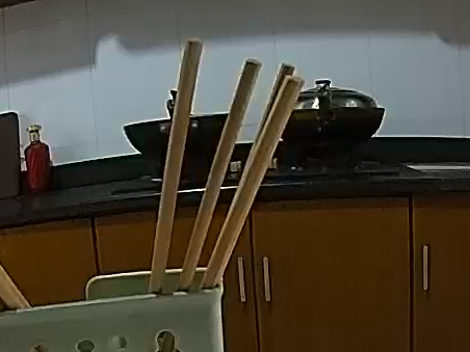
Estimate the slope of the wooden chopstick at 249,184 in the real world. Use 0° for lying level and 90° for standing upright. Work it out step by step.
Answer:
Ends: lower 205,295; upper 295,76
Axis, upper to lower (right, down, forward): (-0.34, 0.88, 0.33)
Up: (-0.06, -1.00, -0.04)
Result: 60°.
